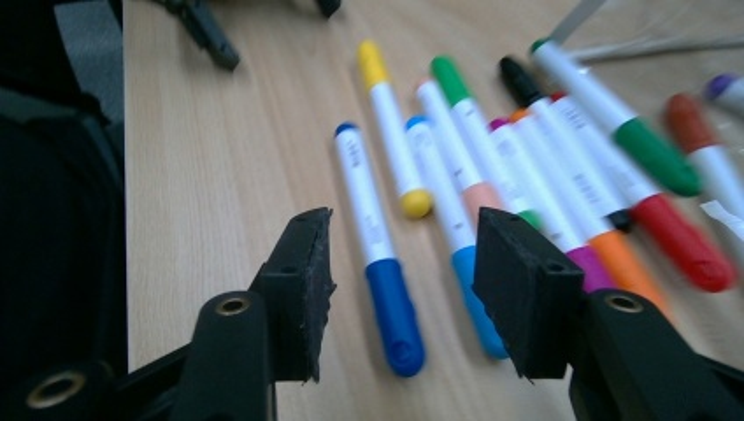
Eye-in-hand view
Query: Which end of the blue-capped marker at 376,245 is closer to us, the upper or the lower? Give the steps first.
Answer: Ends: upper 343,123; lower 411,375
Axis, lower to upper (right, down, forward): x=-0.23, y=-0.82, z=0.53
Result: The lower end.
